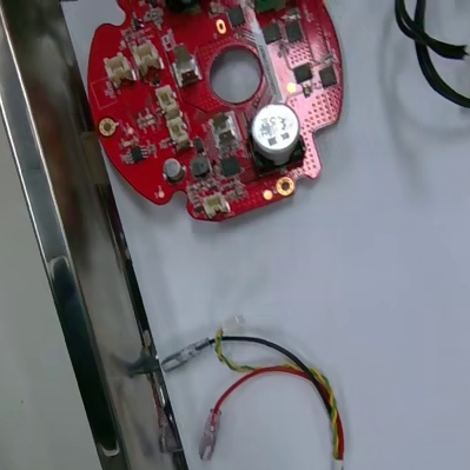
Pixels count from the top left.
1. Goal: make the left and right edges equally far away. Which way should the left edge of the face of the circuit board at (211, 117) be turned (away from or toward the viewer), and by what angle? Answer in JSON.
{"turn": "toward", "degrees": 7}
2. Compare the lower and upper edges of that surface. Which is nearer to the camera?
Lower
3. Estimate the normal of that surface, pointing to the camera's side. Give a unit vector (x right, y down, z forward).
x=-0.06, y=-0.13, z=-0.99
